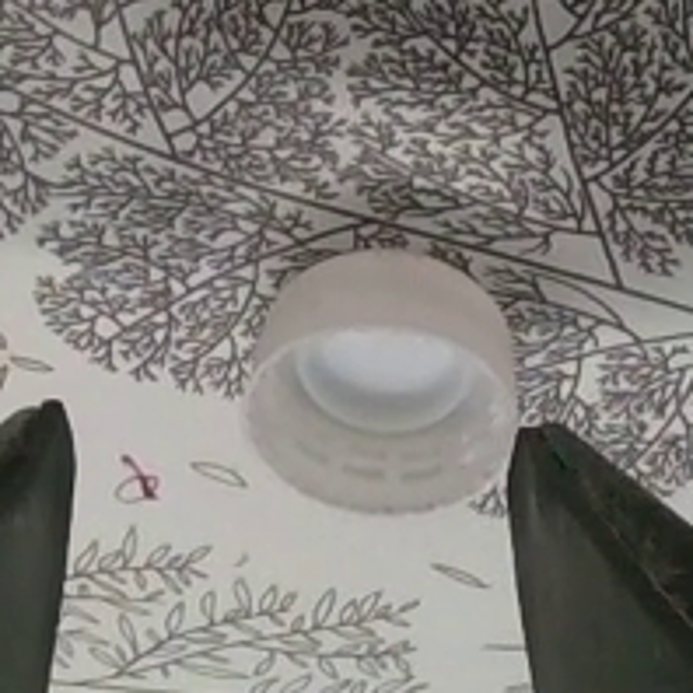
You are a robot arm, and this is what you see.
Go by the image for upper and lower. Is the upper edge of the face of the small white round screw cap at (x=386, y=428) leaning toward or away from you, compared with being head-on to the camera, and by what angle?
toward by 7°
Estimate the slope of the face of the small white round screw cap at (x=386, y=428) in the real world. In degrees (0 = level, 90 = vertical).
39°
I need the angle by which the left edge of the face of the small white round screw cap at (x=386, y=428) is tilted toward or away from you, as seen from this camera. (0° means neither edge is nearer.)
toward by 6°
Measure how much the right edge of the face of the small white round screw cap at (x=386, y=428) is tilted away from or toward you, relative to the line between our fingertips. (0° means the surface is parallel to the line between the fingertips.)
away by 2°
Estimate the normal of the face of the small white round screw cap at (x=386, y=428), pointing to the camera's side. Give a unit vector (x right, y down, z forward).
x=0.07, y=0.07, z=-1.00
